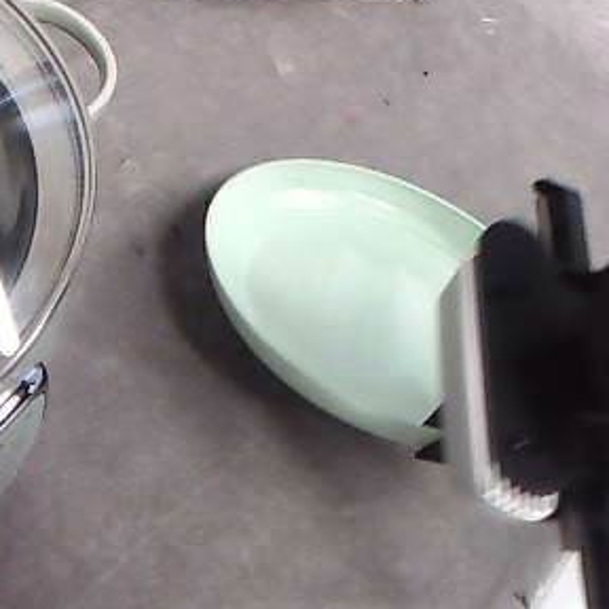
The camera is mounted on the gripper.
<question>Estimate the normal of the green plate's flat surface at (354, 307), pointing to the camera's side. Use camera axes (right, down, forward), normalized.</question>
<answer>x=0.37, y=-0.50, z=-0.78</answer>
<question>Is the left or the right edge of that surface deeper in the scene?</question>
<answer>The right edge.</answer>
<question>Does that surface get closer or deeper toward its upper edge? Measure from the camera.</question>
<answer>Deeper.</answer>
